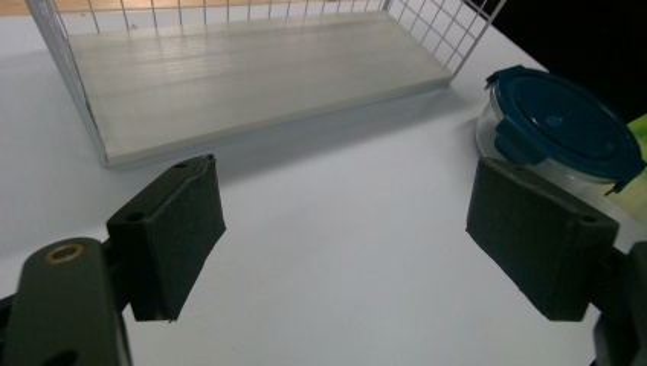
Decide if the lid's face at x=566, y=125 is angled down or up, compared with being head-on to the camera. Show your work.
Normal (right, down, forward): [0.23, -0.57, -0.79]
Result: Up
